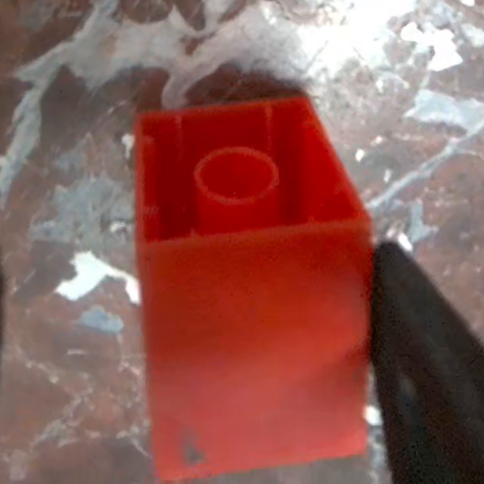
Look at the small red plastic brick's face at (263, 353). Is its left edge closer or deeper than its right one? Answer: closer
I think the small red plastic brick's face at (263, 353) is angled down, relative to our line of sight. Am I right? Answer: yep
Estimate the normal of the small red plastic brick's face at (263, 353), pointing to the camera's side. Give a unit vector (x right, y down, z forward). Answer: (0.16, 0.64, -0.75)
